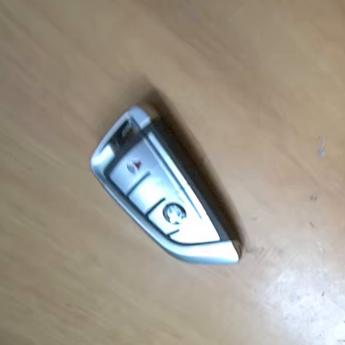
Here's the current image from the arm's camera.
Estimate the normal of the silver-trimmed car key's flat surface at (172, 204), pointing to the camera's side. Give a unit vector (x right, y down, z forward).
x=-0.34, y=0.25, z=-0.91
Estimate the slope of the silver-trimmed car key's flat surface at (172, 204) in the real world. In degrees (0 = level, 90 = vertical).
2°
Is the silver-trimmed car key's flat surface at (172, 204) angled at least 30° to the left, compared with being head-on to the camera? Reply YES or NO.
NO
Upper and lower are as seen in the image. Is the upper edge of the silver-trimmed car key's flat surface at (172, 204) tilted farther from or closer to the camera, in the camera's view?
closer to the camera
